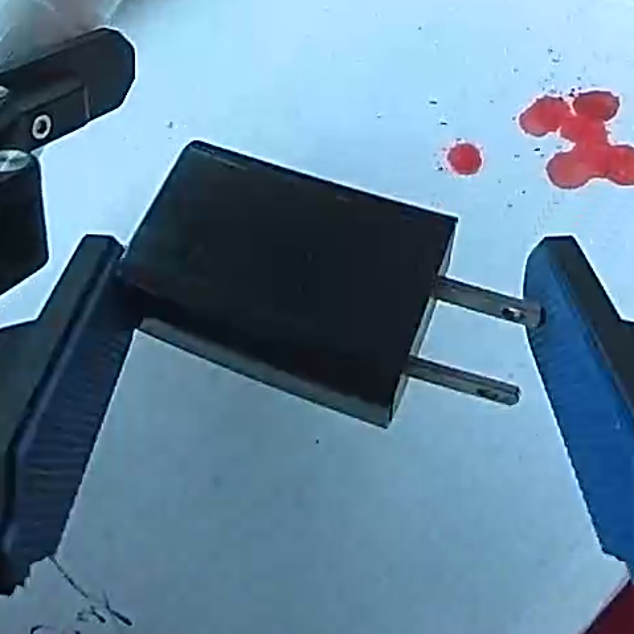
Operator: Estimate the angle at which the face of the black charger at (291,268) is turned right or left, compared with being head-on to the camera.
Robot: 3° left
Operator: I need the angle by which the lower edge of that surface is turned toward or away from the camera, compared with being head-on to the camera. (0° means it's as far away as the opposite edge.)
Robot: 23° toward
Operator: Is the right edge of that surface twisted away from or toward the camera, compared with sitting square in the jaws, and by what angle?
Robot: 1° toward
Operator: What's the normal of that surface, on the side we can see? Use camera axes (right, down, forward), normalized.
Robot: (-0.02, -0.33, -0.94)
